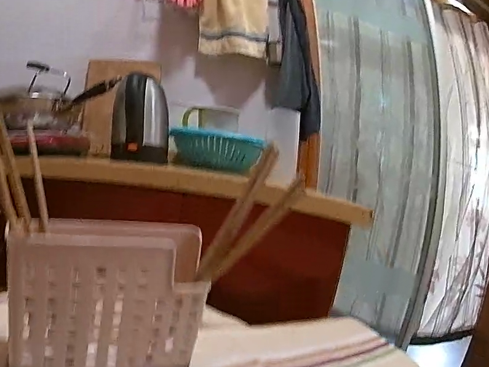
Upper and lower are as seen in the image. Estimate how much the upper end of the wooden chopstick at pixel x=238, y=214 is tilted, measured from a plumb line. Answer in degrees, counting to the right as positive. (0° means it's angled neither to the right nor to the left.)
22
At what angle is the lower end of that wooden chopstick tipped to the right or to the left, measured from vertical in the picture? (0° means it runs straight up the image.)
29 deg left
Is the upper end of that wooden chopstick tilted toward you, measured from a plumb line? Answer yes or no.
no
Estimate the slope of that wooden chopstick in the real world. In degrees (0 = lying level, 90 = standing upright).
66 deg
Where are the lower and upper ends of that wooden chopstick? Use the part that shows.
x=198, y=281 and x=274, y=145
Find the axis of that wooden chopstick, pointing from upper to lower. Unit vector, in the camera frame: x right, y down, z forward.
[-0.50, 0.86, -0.11]
